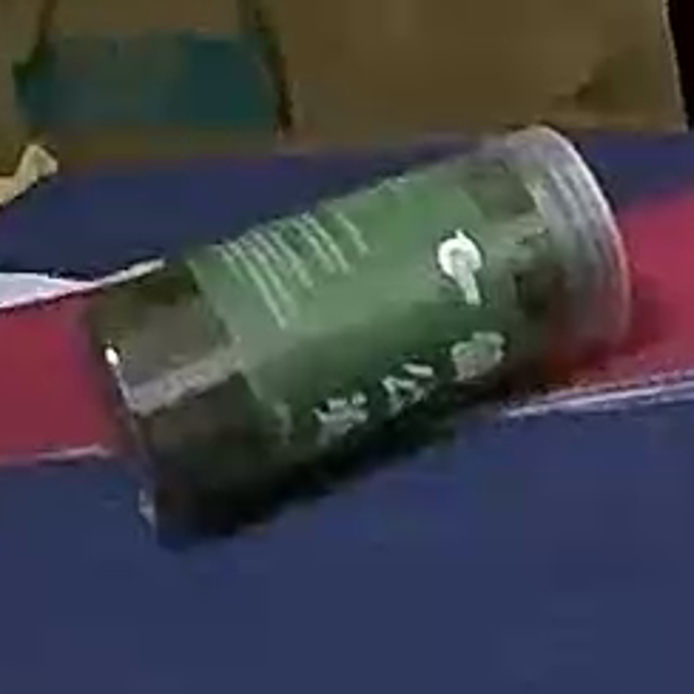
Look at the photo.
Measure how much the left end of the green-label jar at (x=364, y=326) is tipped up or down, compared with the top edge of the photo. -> down by 23 deg
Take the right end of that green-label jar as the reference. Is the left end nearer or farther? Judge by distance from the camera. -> nearer
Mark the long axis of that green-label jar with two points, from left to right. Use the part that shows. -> (x=114, y=432) and (x=617, y=222)
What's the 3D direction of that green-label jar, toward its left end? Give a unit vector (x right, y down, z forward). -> [-0.89, 0.36, -0.28]
